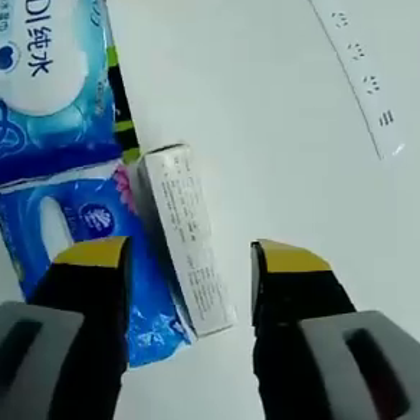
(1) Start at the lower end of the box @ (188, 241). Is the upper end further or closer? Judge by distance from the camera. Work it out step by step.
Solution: Ends: upper (167, 147); lower (212, 333)
Axis, lower to upper (right, down, forward): (-0.23, -0.97, -0.09)
Result: Closer.
